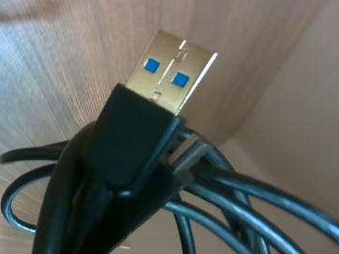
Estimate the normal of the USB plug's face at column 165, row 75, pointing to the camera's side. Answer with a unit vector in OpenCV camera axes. (0.10, -0.30, -0.95)
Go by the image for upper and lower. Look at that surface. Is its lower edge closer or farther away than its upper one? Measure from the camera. Closer
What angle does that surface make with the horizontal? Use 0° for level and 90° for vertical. 83°
